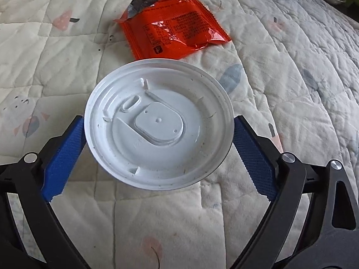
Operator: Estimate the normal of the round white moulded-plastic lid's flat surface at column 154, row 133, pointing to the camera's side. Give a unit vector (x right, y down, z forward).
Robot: x=0.12, y=-0.28, z=-0.95
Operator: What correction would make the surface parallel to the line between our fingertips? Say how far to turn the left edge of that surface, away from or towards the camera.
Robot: turn it 1 deg away from the camera
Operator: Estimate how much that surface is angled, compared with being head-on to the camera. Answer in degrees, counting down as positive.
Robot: -17
